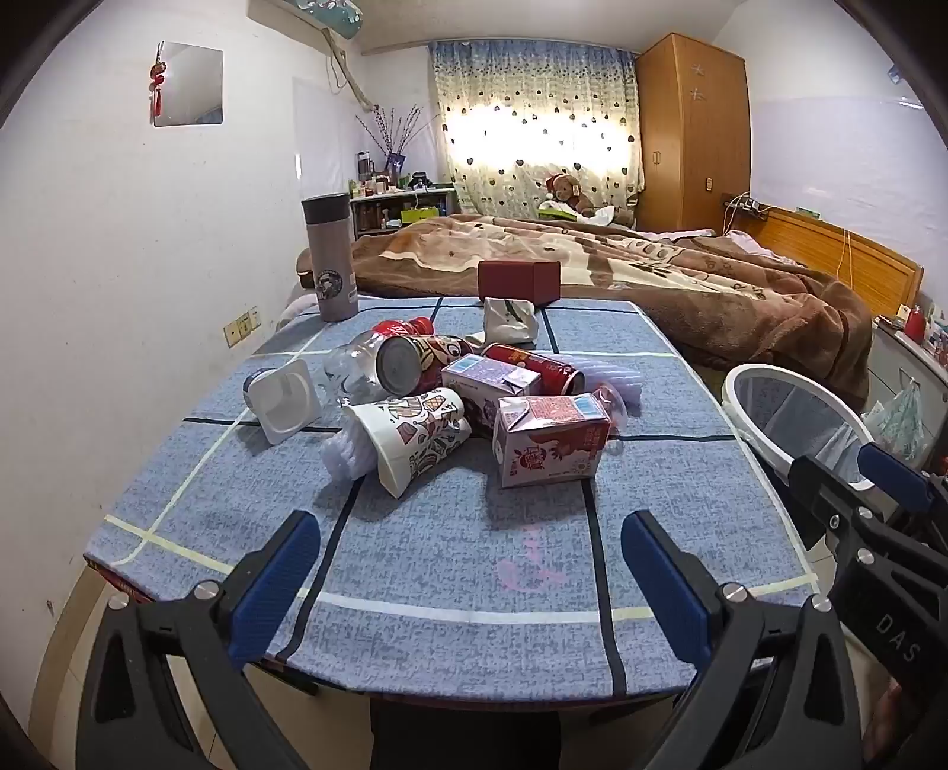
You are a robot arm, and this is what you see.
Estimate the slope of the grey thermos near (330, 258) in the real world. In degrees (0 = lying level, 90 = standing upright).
87°

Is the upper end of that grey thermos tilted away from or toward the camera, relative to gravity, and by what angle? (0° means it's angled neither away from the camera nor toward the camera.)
toward by 1°

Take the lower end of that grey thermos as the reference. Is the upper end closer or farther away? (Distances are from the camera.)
closer

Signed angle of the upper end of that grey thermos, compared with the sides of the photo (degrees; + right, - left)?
-6

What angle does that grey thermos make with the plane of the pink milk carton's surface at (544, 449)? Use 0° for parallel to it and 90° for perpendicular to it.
0°

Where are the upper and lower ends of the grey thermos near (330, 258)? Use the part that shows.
(325, 195) and (338, 322)

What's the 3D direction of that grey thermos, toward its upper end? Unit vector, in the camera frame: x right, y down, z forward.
[0.02, -0.86, -0.51]

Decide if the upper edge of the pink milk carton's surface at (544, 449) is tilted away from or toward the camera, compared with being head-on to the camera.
toward

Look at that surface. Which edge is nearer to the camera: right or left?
left

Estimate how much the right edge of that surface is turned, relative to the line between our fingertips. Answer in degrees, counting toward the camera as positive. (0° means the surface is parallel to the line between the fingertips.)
-10

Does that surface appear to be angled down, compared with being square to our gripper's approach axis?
yes

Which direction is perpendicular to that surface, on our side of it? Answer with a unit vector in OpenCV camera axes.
[0.20, 0.50, -0.84]

